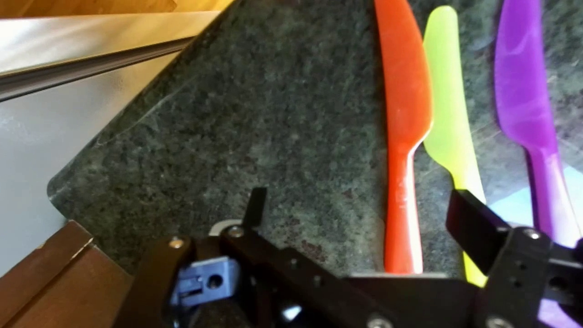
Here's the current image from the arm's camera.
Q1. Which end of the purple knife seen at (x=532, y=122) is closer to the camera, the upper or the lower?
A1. the upper end

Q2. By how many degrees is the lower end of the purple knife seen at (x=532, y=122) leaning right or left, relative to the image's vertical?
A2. 13 deg right

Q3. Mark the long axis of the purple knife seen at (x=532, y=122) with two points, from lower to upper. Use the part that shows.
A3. (x=561, y=247) and (x=504, y=0)

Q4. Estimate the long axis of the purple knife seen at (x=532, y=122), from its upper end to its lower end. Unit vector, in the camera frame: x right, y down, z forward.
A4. (0.43, 0.85, 0.31)

